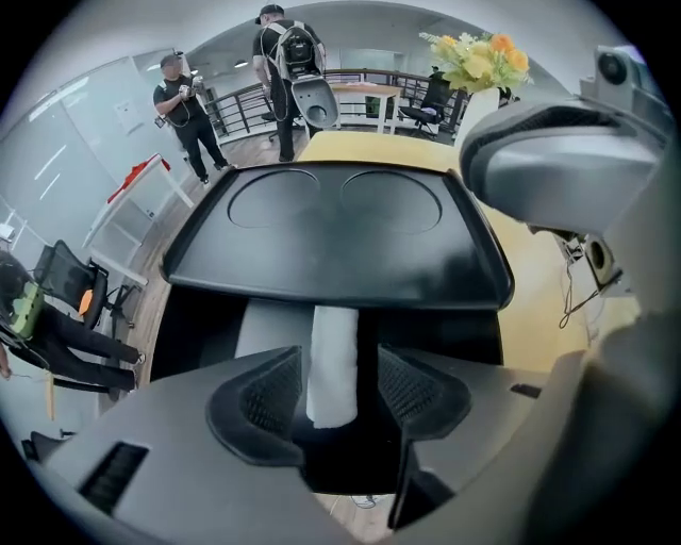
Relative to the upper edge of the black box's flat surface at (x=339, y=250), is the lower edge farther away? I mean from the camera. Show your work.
Normal (right, down, forward): (0.00, -0.45, -0.89)
Result: no
